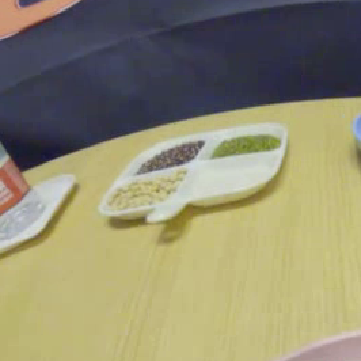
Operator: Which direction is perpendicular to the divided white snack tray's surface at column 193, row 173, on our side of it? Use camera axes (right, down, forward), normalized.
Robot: [-0.31, -0.84, -0.44]
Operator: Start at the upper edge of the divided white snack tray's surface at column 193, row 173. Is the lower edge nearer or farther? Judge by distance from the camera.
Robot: nearer
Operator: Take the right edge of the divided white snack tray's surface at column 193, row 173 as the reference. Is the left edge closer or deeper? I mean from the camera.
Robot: deeper
